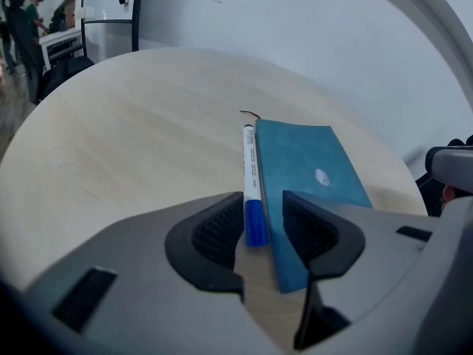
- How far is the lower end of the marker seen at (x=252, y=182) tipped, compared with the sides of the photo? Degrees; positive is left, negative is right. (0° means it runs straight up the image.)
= -4
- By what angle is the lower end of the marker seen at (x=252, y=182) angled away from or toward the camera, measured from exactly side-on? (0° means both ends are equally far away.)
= 29 deg toward the camera
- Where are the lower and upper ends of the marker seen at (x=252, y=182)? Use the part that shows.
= (x=258, y=246) and (x=248, y=124)
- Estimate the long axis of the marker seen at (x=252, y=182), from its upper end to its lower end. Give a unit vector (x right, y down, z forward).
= (0.00, 0.90, -0.44)
